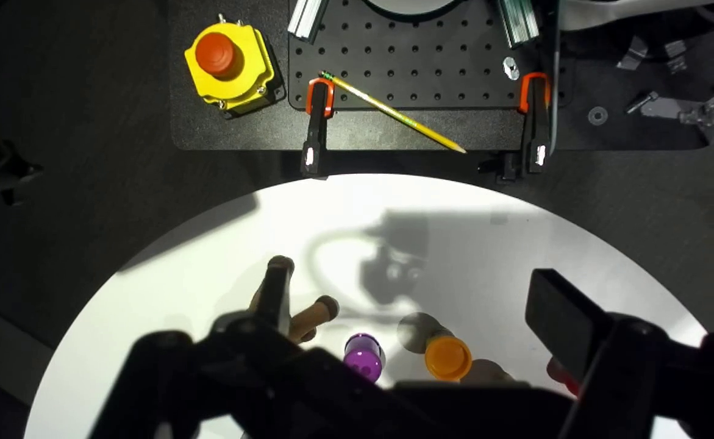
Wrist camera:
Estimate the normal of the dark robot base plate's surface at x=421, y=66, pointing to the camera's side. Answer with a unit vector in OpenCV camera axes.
[-0.04, 0.04, -1.00]
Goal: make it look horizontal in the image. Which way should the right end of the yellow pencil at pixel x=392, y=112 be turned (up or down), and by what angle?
turn it 29° up
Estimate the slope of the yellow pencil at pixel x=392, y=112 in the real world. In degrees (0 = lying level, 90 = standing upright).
4°
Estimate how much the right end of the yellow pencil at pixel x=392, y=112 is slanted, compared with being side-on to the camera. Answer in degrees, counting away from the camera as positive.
-3
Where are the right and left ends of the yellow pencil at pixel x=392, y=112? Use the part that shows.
x=465, y=153 and x=320, y=71
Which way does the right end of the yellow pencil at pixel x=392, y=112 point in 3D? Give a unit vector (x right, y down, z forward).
[0.86, 0.51, -0.01]
